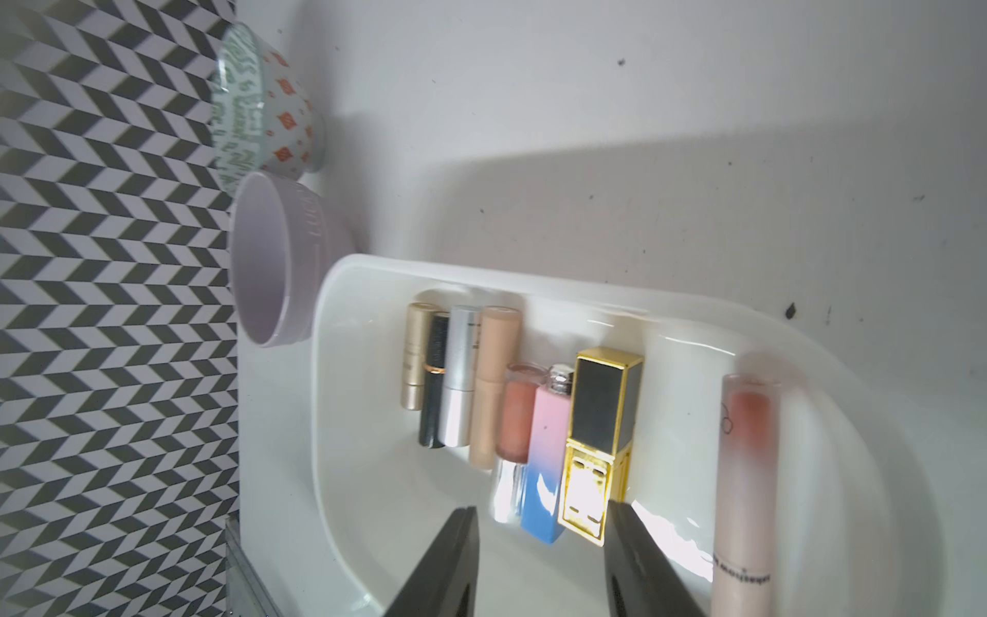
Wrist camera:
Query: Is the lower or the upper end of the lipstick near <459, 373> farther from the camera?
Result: the lower end
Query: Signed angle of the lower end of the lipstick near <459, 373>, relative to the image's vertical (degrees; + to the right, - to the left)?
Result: -5
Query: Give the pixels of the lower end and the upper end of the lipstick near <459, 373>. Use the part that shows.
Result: <453, 446> and <465, 305>
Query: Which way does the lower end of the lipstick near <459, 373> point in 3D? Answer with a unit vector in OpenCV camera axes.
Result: [-0.11, 0.99, 0.11]
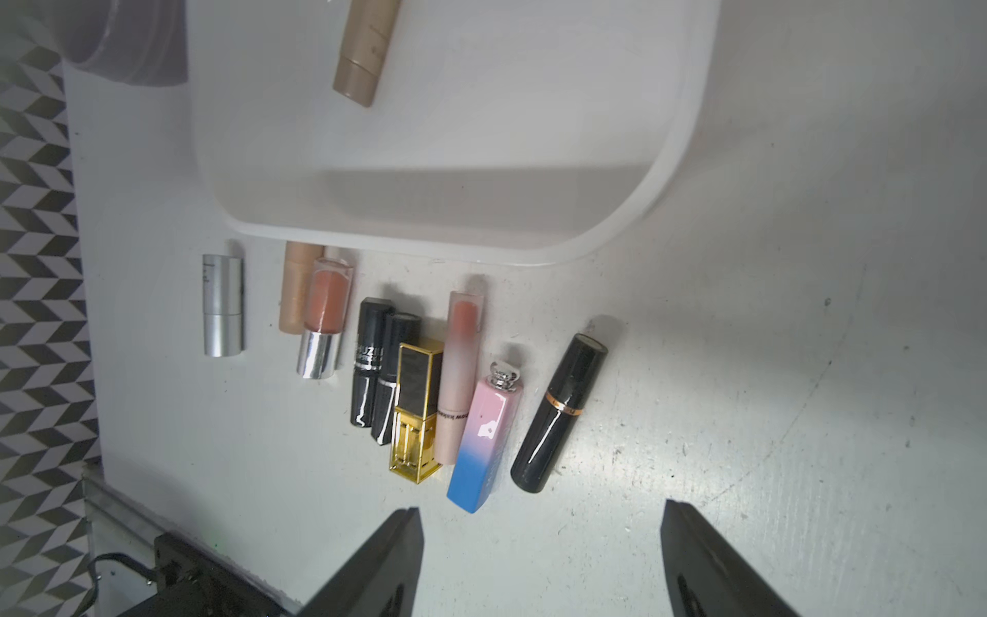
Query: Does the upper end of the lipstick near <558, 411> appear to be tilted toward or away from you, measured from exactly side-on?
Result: toward me
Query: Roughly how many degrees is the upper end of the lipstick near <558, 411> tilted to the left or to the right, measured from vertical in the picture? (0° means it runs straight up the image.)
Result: 26° to the right
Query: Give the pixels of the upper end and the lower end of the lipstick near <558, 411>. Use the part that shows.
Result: <593, 339> and <521, 488>
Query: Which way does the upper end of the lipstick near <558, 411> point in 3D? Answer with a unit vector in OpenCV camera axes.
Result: [0.37, -0.89, -0.27]
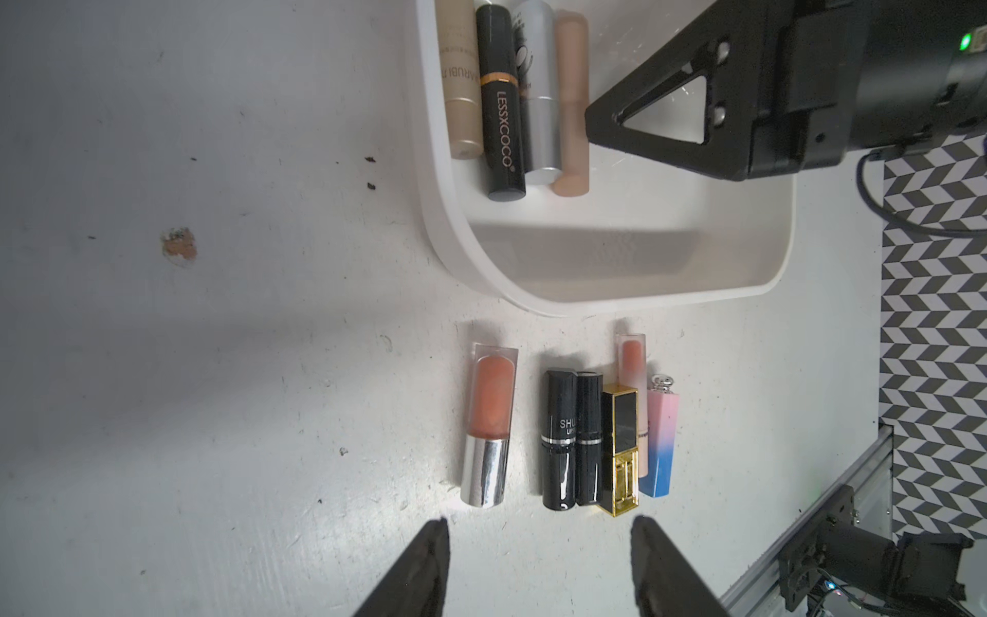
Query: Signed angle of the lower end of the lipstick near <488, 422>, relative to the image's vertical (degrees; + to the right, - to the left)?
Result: -5
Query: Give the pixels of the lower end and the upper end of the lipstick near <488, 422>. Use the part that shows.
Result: <480, 507> and <495, 345>
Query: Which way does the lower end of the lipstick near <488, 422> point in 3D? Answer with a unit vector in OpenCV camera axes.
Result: [-0.11, 0.99, -0.13]
